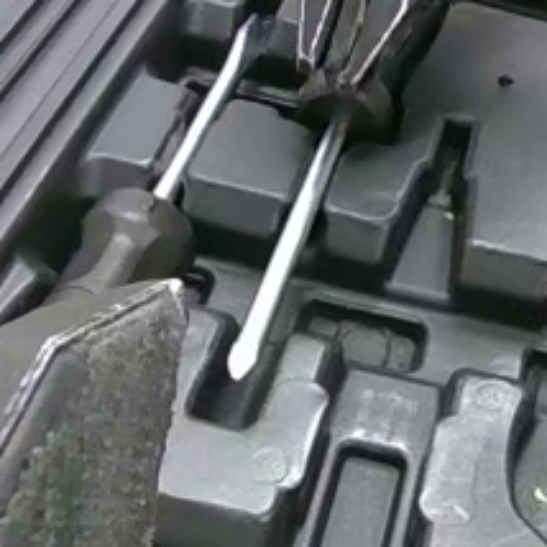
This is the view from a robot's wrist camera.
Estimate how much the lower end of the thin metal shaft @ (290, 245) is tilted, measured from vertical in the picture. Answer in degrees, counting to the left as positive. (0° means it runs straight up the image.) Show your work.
Ends: lower (235, 380); upper (345, 108)
Result: 22

